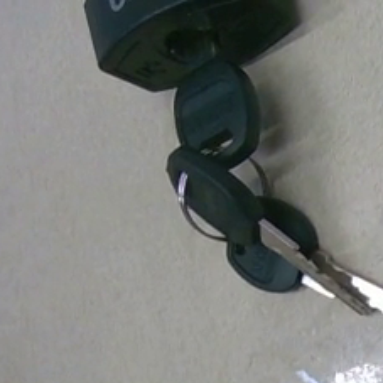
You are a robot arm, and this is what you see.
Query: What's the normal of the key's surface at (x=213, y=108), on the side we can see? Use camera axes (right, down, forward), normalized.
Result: x=-0.72, y=-0.18, z=-0.67
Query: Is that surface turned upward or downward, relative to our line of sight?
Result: up
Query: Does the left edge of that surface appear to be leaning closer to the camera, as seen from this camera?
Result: no
